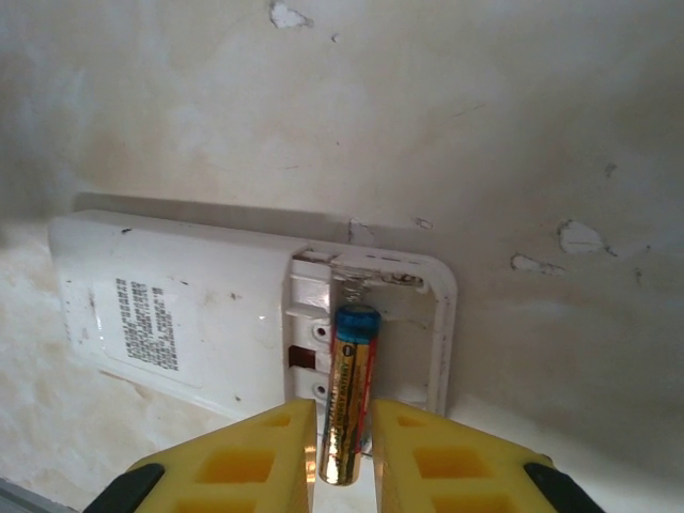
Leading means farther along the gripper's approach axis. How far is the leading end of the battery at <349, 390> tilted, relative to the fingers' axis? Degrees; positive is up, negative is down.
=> 72
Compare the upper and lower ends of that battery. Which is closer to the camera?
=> Upper.
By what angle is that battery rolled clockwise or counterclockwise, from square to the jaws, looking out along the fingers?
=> Clockwise by 7 degrees.
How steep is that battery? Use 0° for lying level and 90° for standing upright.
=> 10 degrees.
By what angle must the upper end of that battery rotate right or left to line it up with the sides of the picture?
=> Turn it left by 7 degrees.
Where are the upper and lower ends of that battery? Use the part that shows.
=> <359, 304> and <337, 485>
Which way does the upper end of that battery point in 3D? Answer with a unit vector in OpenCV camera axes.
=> [0.11, -0.99, -0.12]
